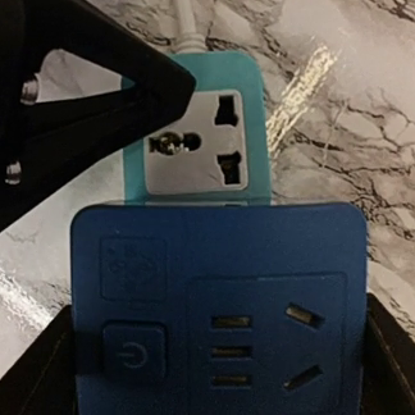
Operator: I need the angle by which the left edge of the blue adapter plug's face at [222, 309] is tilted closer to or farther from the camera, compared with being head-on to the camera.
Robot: closer by 2°
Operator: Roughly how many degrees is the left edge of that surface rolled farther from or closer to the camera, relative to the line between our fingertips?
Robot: farther by 1°
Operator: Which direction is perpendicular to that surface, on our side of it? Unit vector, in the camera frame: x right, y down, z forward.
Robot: (-0.01, 0.03, -1.00)
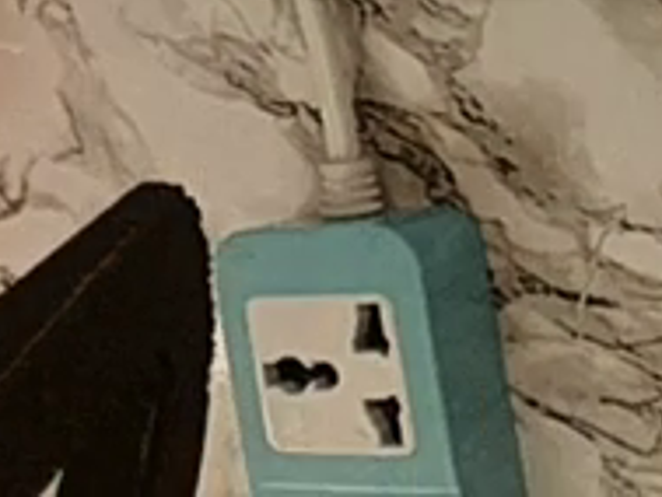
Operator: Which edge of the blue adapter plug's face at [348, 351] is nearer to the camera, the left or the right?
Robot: right
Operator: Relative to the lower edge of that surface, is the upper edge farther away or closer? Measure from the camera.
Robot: closer
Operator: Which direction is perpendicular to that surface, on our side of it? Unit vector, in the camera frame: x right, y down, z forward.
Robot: (-0.50, 0.14, -0.86)
